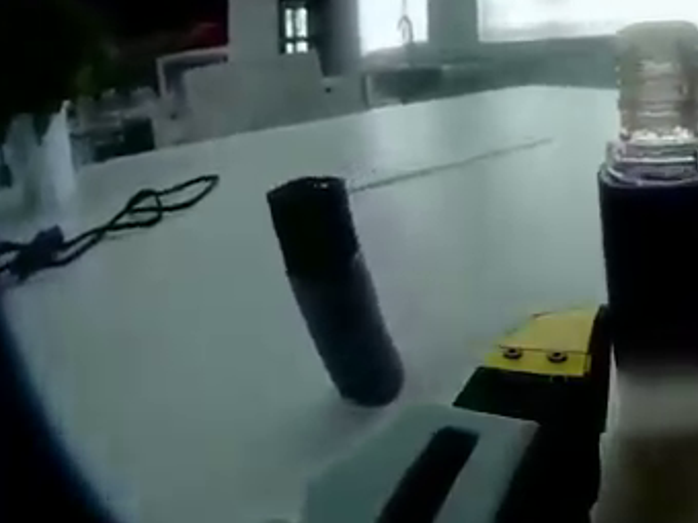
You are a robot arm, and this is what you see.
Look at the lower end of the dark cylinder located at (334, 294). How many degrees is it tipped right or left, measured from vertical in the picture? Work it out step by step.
Ends: lower (382, 405); upper (303, 177)
Result: Right by 19 degrees.
